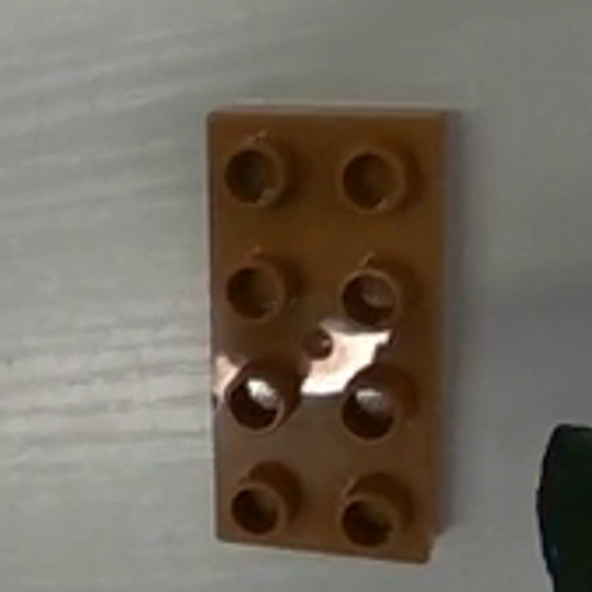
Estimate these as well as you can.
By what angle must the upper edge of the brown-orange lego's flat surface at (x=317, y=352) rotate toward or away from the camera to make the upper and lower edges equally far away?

turn it 17 deg away from the camera

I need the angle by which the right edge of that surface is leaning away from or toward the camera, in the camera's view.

13 deg toward the camera

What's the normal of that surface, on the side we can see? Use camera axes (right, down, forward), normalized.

x=-0.22, y=0.25, z=-0.94

